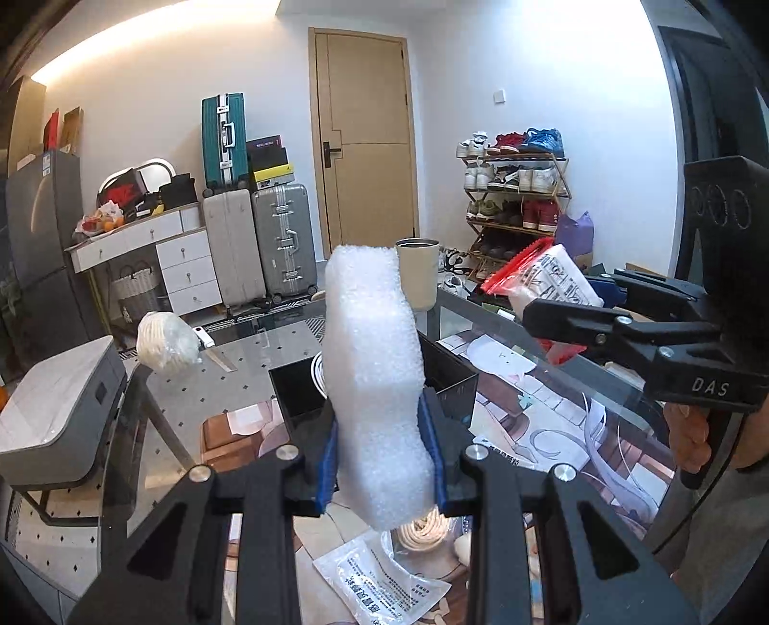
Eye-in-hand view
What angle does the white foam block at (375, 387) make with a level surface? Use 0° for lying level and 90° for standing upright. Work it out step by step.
Ends: lower (395, 529); upper (357, 244)
Axis, upper to lower (right, down, forward): (0.14, 0.95, -0.28)
Up: (-0.06, -0.91, -0.41)
Result: 50 deg

